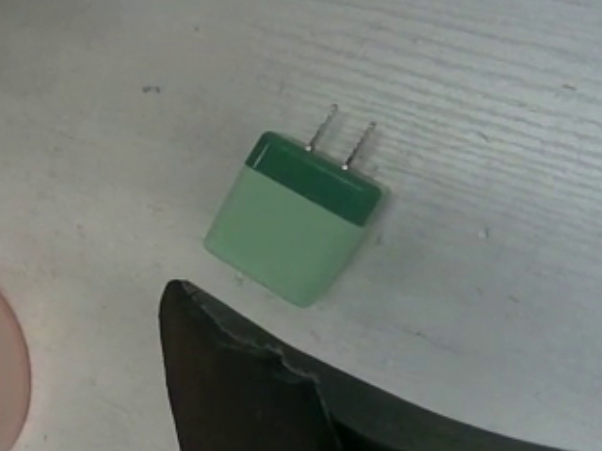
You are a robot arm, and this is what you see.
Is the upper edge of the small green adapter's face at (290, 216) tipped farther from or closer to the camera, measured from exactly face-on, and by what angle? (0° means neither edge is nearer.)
2° closer to the camera
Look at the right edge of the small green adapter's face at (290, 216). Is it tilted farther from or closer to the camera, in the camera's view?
Closer to the camera
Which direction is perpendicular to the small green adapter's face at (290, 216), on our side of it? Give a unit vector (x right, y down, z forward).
[-0.20, 0.05, -0.98]
